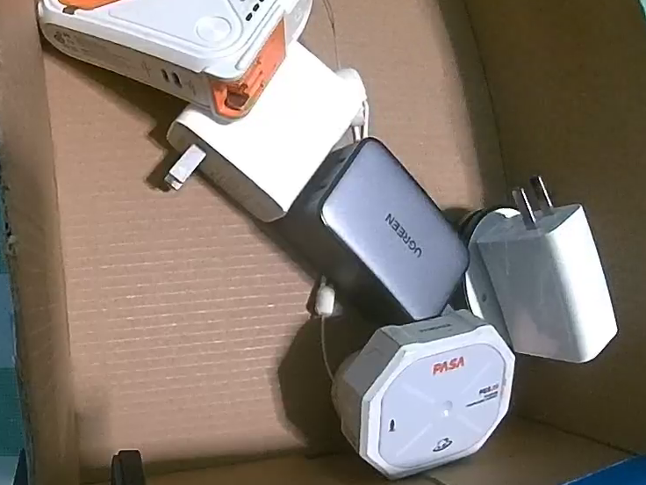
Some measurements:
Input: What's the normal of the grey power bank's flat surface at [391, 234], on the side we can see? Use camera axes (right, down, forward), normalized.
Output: x=0.45, y=-0.08, z=-0.89
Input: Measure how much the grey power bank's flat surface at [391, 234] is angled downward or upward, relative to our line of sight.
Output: Upward by 6°
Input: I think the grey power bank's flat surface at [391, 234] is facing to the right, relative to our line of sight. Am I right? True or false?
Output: True
